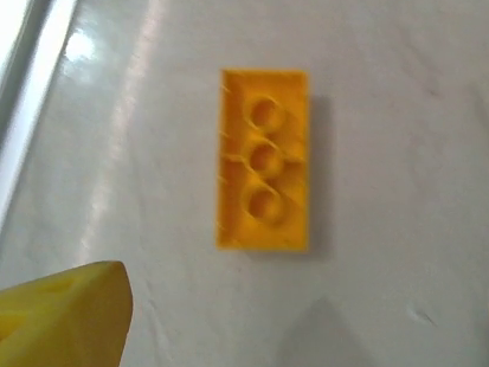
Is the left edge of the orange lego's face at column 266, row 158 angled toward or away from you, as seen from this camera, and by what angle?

away by 3°

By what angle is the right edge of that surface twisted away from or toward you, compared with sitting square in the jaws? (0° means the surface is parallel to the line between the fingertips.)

away by 3°

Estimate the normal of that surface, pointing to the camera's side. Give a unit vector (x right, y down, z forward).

(-0.09, 0.04, -0.99)

